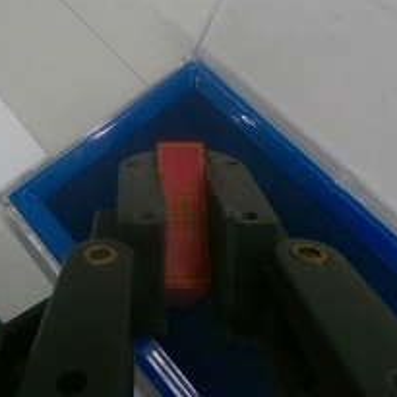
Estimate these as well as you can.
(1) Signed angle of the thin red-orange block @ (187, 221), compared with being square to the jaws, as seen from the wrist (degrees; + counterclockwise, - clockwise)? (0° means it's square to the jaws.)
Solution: 2
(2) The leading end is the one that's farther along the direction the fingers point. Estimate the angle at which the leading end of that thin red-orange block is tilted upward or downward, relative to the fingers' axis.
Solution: Upward by 48°.
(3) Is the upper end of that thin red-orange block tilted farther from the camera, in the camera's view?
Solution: Yes.
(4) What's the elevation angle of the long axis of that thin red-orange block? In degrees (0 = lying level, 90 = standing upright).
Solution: 0°.
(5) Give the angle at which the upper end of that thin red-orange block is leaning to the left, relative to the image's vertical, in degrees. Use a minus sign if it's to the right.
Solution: 4
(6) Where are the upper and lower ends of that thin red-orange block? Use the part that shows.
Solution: (181, 141) and (193, 304)
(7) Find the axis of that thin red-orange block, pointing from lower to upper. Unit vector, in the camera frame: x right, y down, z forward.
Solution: [-0.08, -0.93, 0.35]
